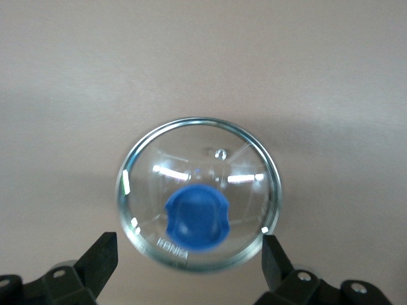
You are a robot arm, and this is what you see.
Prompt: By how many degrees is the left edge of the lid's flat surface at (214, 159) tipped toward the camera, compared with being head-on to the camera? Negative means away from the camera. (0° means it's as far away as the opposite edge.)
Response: 3

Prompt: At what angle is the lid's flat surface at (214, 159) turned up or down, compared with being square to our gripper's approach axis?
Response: down by 4°

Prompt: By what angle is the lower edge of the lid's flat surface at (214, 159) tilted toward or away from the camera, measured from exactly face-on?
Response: away from the camera by 10°

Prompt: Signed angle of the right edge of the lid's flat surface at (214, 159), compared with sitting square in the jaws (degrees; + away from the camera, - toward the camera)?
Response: 1

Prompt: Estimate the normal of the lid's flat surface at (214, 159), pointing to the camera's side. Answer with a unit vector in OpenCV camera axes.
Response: x=0.01, y=0.15, z=-0.99

